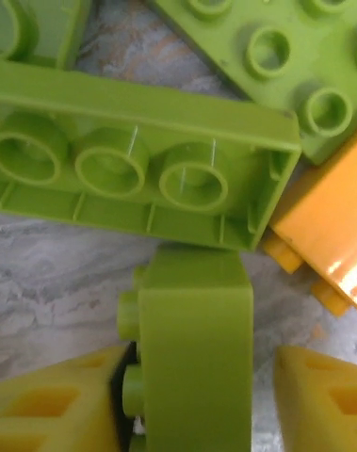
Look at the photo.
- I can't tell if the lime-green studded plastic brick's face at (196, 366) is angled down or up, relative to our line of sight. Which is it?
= Down.
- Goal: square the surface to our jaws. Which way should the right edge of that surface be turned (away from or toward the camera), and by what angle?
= Turn it toward the camera by 2 degrees.
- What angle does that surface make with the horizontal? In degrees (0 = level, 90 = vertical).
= 2 degrees.
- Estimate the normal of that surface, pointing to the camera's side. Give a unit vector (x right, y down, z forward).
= x=-0.03, y=0.16, z=-0.99
